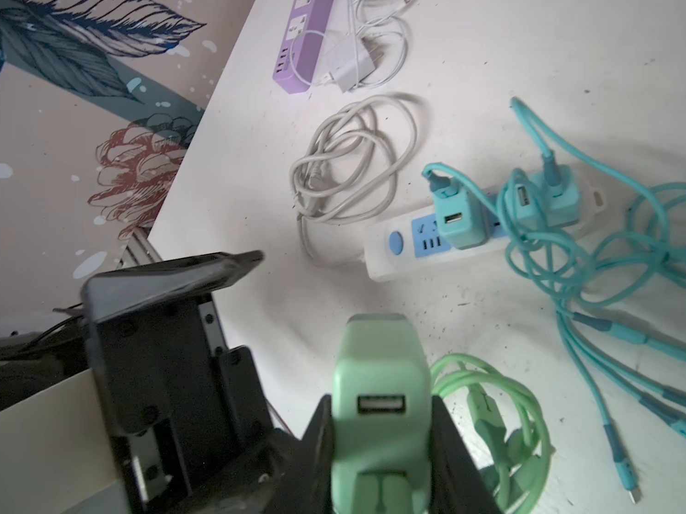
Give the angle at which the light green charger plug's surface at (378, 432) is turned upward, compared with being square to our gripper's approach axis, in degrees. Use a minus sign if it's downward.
26
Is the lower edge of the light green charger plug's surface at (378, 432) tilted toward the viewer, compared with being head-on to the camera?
no
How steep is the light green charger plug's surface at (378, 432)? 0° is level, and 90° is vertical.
36°
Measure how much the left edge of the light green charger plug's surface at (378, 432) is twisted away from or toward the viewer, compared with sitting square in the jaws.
toward the viewer by 2°
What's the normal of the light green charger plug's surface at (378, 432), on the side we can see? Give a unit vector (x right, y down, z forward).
[-0.09, 0.09, -0.99]
